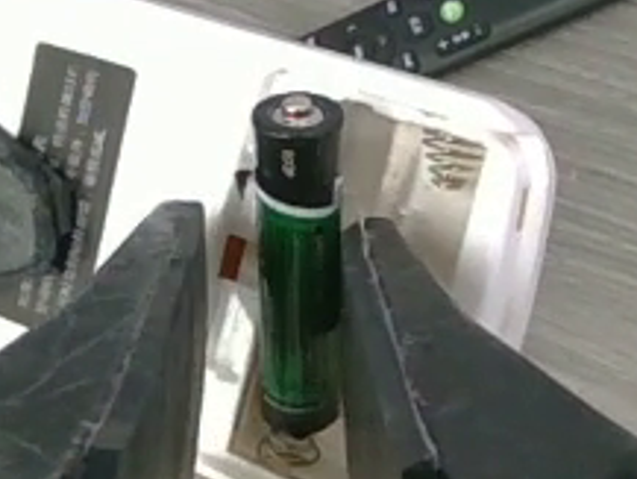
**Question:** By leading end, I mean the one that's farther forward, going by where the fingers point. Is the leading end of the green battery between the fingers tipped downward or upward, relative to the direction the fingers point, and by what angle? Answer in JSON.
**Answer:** {"direction": "up", "degrees": 58}

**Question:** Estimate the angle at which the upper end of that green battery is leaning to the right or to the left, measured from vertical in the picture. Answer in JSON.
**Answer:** {"direction": "none", "degrees": 0}

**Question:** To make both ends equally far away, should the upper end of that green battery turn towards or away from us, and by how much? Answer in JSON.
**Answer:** {"turn": "away", "degrees": 27}

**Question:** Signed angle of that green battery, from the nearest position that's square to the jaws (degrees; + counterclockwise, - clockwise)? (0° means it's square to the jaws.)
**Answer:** 0

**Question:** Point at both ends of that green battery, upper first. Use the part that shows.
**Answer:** [300, 92] and [297, 439]

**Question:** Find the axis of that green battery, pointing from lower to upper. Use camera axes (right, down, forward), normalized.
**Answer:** (0.01, -0.91, -0.42)

